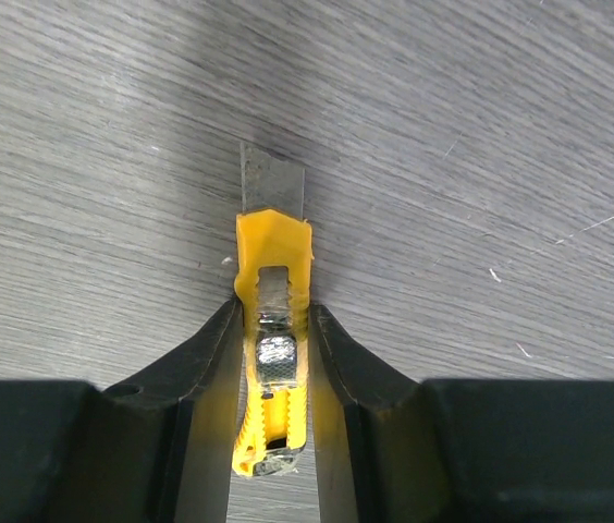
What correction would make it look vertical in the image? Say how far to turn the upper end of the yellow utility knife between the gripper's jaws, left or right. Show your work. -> Ends: upper (271, 144); lower (279, 475)
Result: turn it right by 1°
